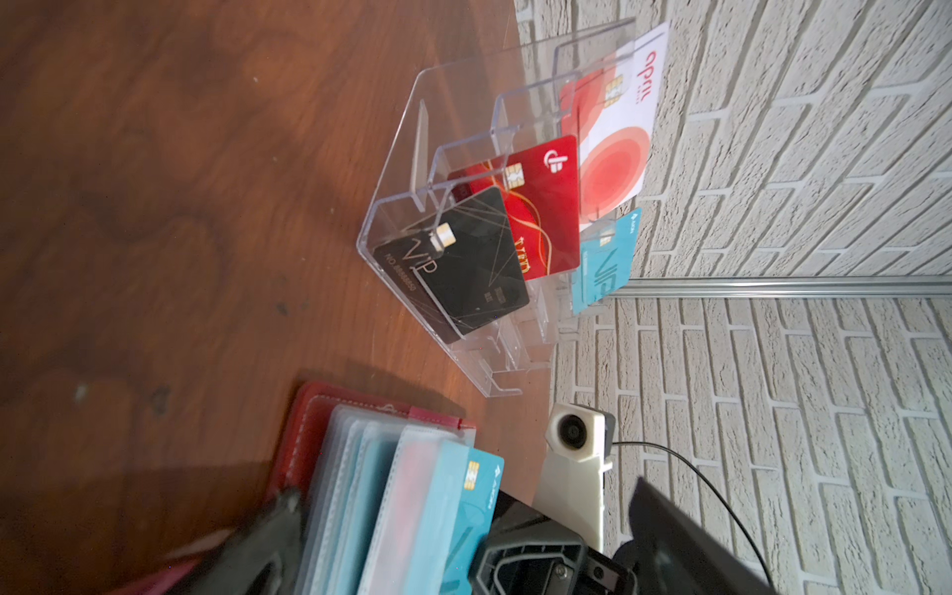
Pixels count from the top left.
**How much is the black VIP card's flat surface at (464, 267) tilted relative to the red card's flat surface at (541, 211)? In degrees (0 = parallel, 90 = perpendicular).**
15°

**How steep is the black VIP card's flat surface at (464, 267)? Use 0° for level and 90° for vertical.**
59°

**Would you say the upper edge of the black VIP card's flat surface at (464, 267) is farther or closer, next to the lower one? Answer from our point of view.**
closer

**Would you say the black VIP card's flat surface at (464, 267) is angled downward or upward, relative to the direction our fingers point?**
downward

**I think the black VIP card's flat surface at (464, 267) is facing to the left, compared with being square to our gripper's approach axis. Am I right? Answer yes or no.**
no

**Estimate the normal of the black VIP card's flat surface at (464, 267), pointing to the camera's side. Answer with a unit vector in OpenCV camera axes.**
(0.34, 0.75, -0.57)

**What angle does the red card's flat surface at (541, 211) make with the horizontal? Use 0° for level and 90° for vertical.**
75°

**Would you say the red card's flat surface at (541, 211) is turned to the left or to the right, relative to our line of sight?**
to the right

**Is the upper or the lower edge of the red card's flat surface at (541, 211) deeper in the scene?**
the lower edge

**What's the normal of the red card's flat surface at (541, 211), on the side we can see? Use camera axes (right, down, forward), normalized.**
(0.09, 0.84, -0.54)

